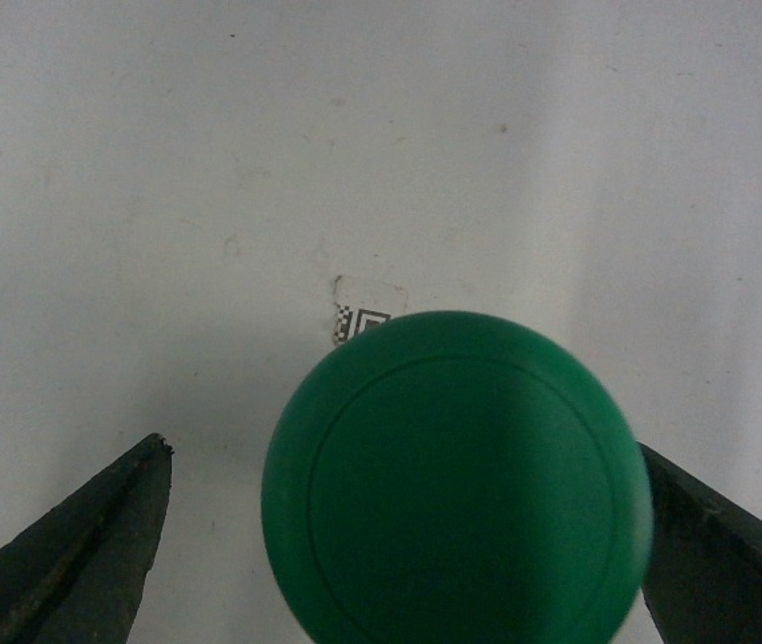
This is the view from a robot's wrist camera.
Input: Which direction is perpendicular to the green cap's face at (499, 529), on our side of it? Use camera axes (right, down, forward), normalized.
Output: x=0.09, y=-0.10, z=-0.99
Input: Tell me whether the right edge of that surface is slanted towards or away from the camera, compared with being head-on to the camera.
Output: Away from the camera.
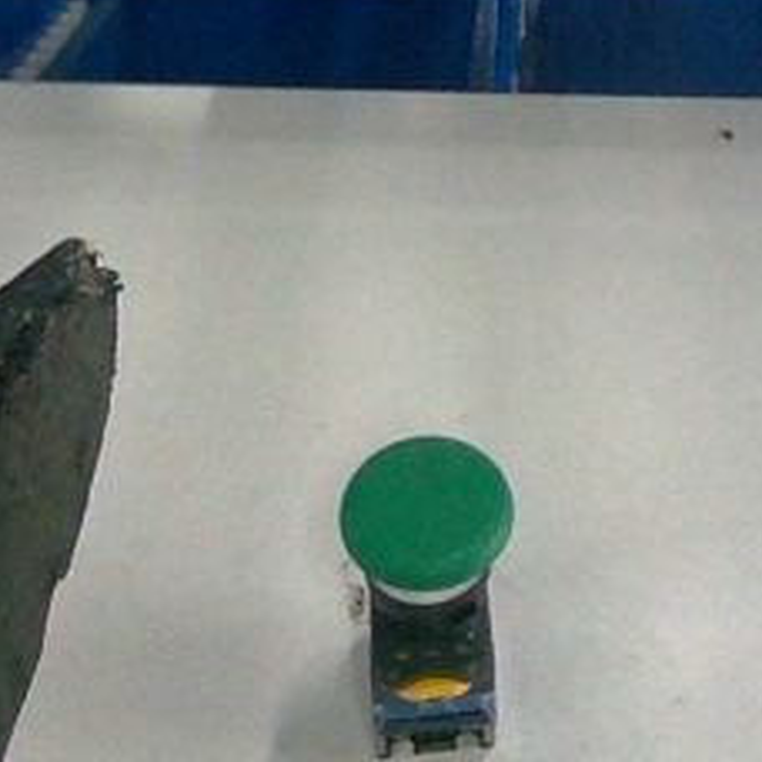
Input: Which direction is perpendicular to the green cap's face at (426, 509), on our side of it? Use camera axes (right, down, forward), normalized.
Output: x=-0.08, y=-0.69, z=-0.72
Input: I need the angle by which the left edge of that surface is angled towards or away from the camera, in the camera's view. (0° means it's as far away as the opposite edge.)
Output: 4° away from the camera.
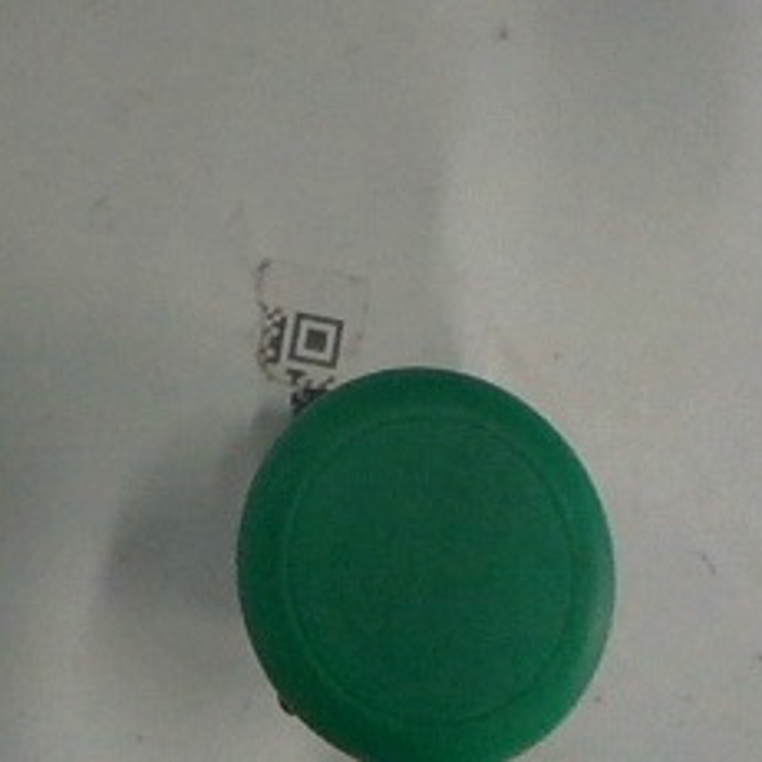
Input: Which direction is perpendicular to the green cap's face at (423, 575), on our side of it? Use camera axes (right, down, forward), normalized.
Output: x=0.07, y=-0.12, z=-0.99
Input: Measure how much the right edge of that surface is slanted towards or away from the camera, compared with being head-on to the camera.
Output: 6° away from the camera.
